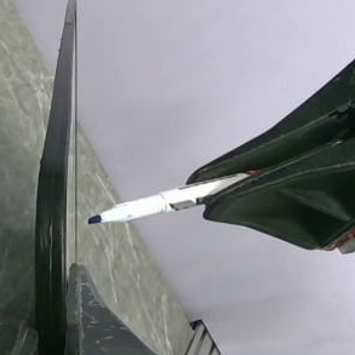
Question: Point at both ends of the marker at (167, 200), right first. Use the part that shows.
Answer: (249, 176) and (89, 223)

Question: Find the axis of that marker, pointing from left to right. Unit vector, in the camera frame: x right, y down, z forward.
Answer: [0.86, -0.24, 0.45]

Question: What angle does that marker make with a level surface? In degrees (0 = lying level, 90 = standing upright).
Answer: 47 degrees.

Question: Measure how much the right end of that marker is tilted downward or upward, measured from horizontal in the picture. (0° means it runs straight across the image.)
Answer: Upward by 16 degrees.

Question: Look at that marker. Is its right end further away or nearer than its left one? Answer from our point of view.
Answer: Further away.

